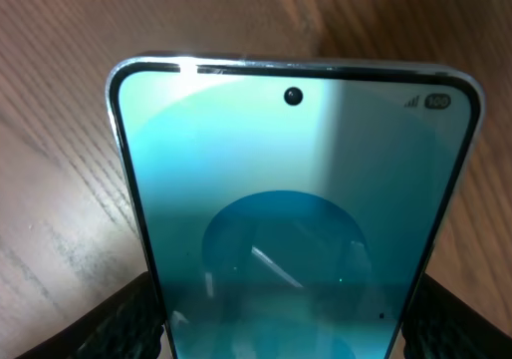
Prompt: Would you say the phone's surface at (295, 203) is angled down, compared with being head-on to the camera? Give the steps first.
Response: Normal (right, down, forward): [-0.10, 0.50, -0.86]
Result: Yes.

